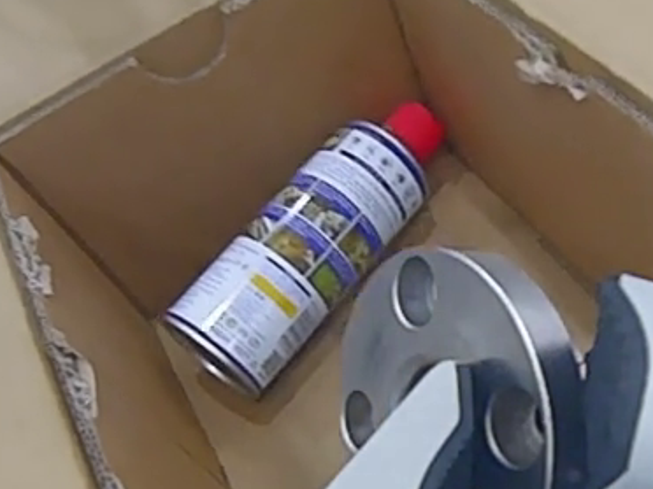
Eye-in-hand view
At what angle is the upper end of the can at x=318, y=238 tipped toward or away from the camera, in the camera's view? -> Away by 19 deg.
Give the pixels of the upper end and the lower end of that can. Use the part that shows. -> x=430, y=110 and x=206, y=367
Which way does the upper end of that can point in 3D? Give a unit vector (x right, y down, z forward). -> x=0.62, y=-0.72, z=0.31
